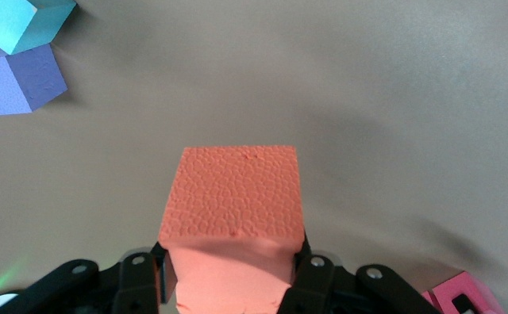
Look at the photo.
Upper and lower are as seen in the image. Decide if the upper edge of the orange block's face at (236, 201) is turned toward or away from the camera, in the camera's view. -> Away
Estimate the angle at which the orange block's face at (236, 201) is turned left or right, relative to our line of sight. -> 5 deg left
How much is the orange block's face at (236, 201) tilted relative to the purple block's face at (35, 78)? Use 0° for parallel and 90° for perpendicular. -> 84 deg
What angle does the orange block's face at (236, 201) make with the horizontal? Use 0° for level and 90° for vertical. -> 83 deg
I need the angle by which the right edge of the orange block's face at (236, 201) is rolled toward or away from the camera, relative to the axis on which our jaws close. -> 0 deg
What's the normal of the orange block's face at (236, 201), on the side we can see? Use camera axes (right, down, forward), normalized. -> (-0.02, -0.76, -0.65)
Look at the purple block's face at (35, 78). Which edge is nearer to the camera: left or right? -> Left
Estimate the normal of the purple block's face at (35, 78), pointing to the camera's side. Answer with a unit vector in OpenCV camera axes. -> (0.99, -0.05, -0.14)
